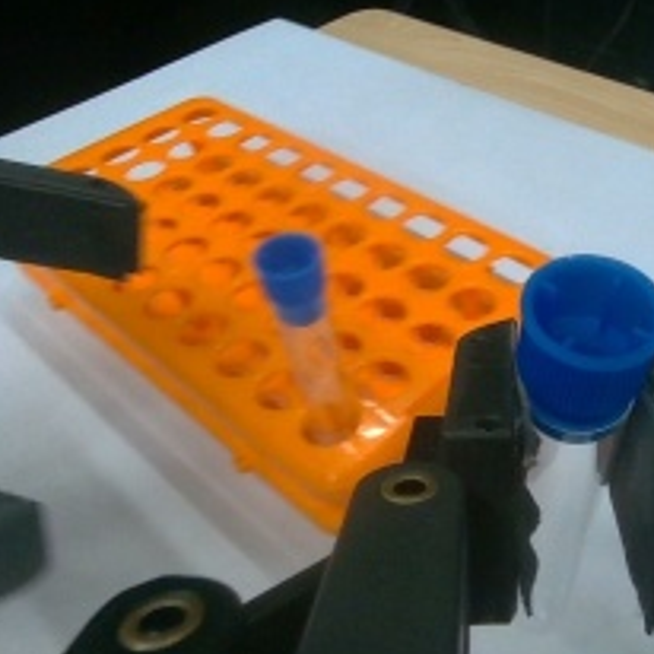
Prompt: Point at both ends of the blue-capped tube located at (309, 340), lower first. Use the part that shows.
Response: (336, 443) and (281, 235)

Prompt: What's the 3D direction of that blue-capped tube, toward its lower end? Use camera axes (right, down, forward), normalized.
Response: (0.14, 0.64, 0.76)

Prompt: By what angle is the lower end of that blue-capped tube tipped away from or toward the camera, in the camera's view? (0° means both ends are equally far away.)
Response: 51° away

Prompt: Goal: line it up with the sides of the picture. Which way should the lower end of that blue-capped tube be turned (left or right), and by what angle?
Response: turn it 15° left

